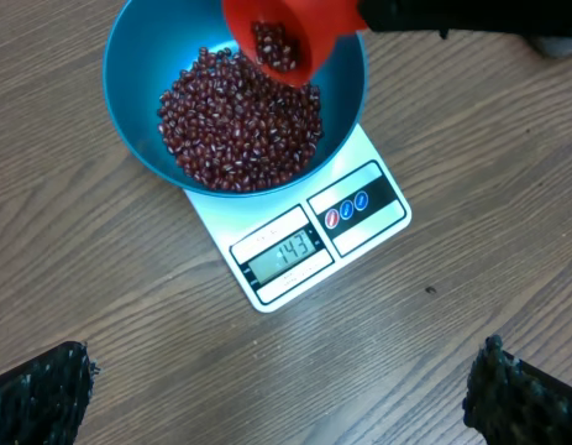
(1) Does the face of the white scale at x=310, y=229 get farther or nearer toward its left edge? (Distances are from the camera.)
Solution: Nearer
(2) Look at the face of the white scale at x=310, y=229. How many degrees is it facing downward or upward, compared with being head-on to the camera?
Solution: Up by 2°
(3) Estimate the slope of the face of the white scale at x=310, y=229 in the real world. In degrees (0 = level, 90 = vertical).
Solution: 7°
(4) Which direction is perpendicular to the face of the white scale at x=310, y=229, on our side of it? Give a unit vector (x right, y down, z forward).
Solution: (0.11, -0.05, -0.99)
